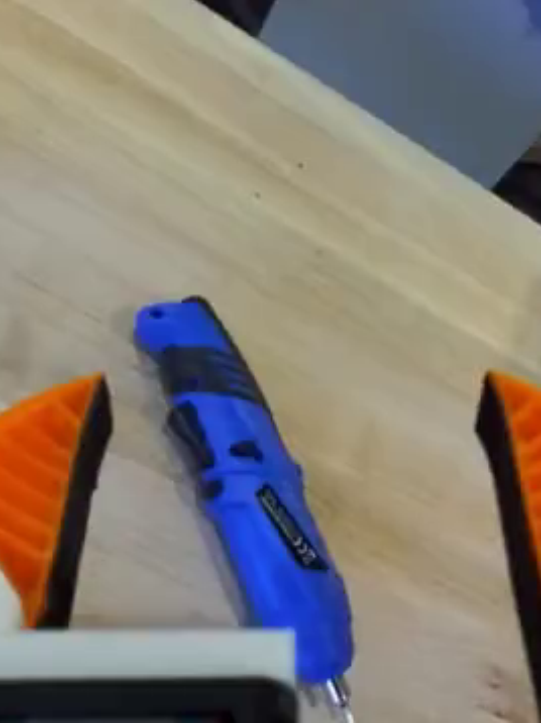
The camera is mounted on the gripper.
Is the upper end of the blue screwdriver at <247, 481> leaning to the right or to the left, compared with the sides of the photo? left
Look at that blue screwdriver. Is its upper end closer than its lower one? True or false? false
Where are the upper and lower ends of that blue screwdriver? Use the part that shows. <167, 296> and <335, 681>
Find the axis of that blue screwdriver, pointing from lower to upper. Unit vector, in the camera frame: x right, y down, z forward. [-0.41, -0.87, 0.27]
